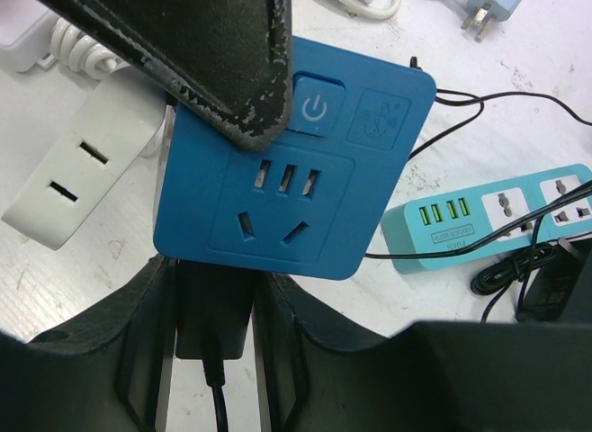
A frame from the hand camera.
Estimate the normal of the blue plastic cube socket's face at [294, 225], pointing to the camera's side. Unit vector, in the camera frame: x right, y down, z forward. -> x=0.27, y=0.39, z=-0.88
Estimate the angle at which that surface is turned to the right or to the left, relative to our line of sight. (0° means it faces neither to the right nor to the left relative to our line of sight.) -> right by 17°
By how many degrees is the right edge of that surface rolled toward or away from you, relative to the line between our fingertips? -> away by 6°
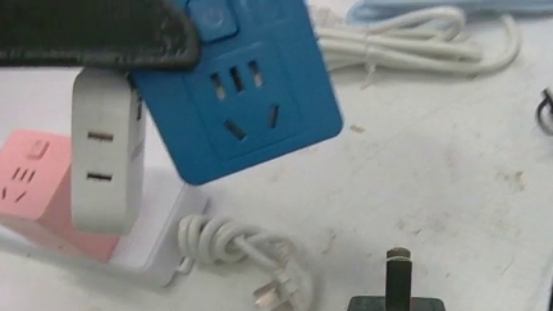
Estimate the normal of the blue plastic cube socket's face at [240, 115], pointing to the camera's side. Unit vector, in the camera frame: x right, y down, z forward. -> x=0.07, y=0.15, z=-0.99
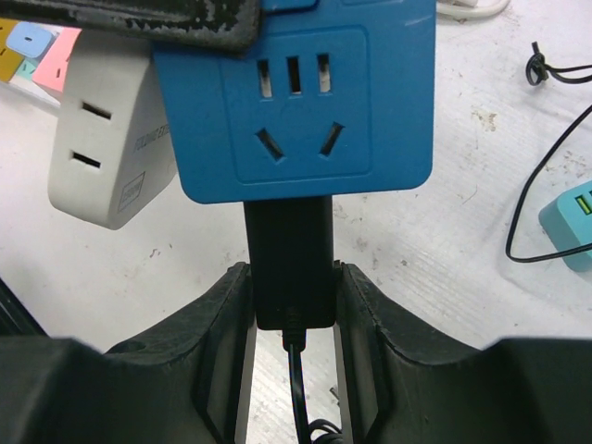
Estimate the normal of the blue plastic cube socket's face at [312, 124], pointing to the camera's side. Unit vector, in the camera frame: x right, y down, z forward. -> x=-0.08, y=0.43, z=-0.90
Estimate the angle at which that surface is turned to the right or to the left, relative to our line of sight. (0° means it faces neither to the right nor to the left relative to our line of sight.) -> left by 3°
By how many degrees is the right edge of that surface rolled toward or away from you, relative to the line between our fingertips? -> toward by 4°
